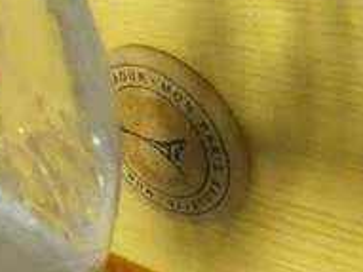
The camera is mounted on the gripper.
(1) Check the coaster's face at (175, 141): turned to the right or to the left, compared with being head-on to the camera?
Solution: left
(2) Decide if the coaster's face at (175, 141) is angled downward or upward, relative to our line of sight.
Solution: down
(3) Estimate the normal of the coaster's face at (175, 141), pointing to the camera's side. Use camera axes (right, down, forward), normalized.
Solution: (-0.66, 0.42, -0.63)
